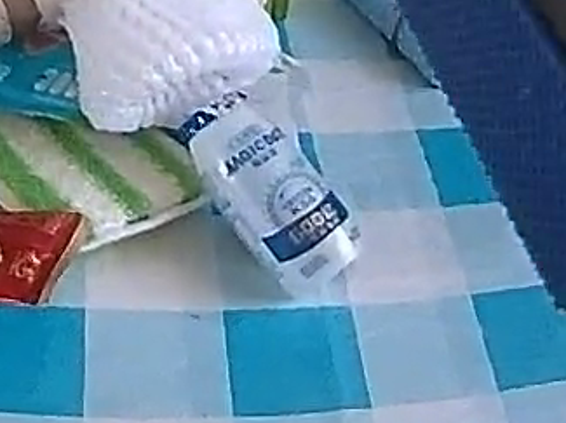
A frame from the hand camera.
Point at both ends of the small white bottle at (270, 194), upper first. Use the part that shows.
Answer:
(205, 107) and (336, 279)
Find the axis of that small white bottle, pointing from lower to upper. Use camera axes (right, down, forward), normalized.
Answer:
(-0.59, -0.80, 0.11)
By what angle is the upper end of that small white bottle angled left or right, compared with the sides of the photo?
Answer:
left by 37°
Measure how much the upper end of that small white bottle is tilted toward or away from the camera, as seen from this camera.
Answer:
away from the camera by 7°
